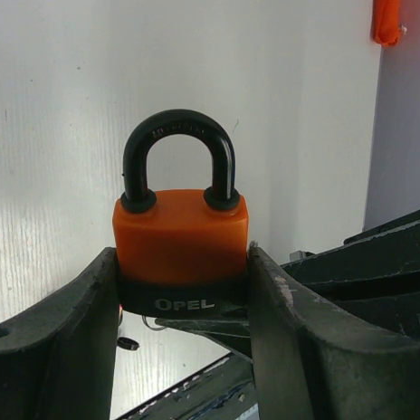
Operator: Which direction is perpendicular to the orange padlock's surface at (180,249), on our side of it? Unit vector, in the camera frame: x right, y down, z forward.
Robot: x=0.05, y=0.45, z=-0.89
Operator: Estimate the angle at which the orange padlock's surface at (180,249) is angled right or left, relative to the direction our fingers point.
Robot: 0°
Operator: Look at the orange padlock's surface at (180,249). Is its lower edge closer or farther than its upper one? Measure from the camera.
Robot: farther
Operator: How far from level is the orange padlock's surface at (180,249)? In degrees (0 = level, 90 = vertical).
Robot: 43°
